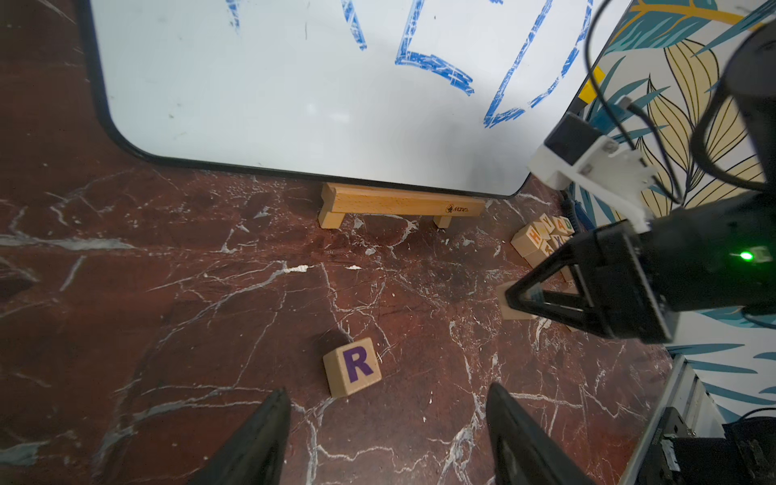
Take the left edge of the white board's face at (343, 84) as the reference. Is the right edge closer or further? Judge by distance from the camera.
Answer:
further
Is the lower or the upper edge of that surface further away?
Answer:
the lower edge
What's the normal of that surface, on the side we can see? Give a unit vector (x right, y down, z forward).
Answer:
(0.48, 0.59, -0.65)
